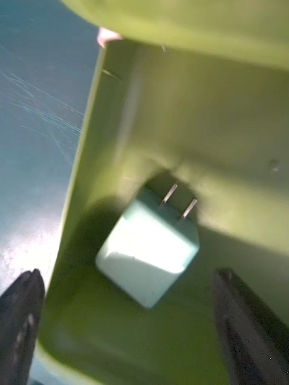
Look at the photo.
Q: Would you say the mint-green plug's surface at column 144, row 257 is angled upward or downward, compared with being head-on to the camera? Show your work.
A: Normal (right, down, forward): [-0.07, 0.24, -0.97]
Result: Downward.
